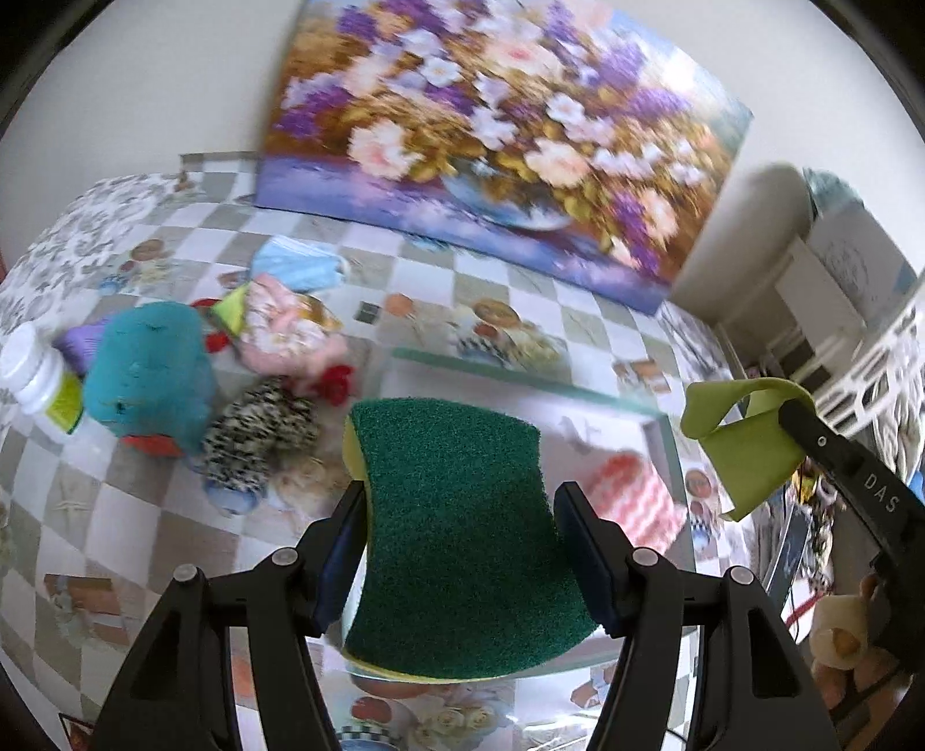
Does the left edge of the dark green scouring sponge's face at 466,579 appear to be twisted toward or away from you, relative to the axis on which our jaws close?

Toward.

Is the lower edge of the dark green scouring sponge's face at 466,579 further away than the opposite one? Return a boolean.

False

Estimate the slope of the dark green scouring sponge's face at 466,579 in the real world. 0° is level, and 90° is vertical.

12°.

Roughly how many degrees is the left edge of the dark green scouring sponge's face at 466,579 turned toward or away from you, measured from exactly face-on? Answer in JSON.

{"direction": "toward", "degrees": 13}

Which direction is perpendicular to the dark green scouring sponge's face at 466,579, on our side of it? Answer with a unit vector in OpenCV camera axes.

(0.22, -0.70, -0.68)

